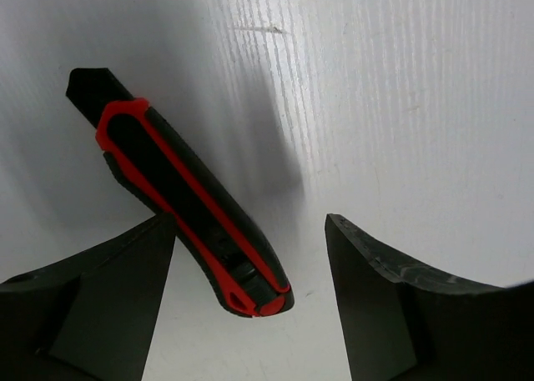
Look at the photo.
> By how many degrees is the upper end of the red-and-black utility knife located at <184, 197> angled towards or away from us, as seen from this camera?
21 degrees towards
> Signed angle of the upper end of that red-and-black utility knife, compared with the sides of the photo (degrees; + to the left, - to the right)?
39
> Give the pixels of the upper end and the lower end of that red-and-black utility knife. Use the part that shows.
<78, 66> and <282, 316>
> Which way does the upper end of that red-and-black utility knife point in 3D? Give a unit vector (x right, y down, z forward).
[-0.51, -0.75, -0.42]
